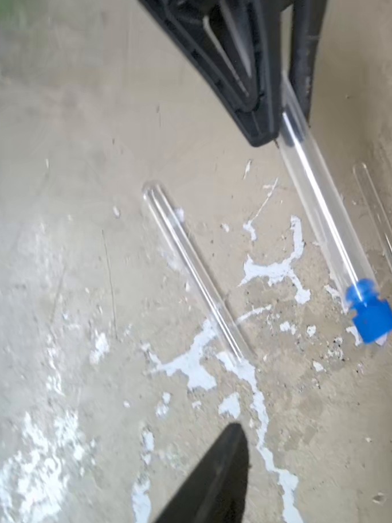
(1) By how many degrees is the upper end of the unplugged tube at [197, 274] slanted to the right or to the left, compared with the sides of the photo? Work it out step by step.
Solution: Ends: upper [148, 185]; lower [245, 359]
Result: 29° left
